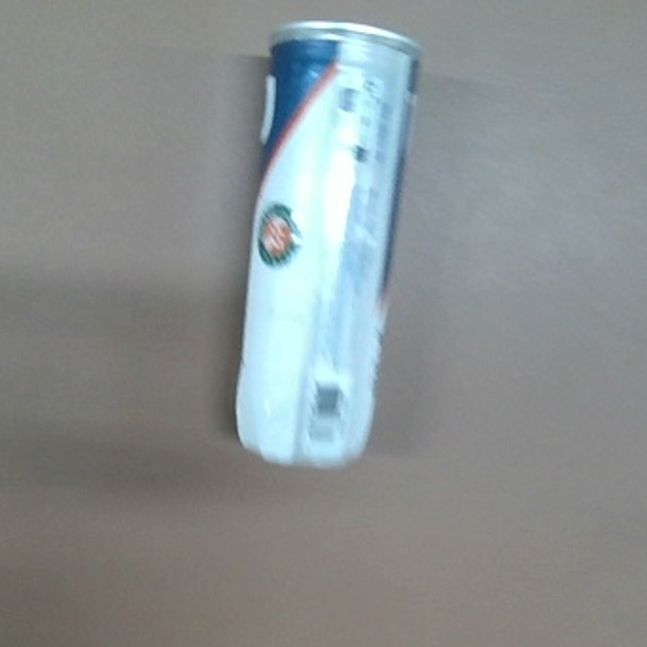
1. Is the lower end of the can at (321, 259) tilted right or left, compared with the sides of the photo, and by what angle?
Left by 6°
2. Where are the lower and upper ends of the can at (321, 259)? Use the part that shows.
(298, 465) and (348, 23)
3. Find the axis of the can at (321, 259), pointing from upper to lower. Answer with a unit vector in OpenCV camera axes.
(-0.11, 0.99, 0.09)
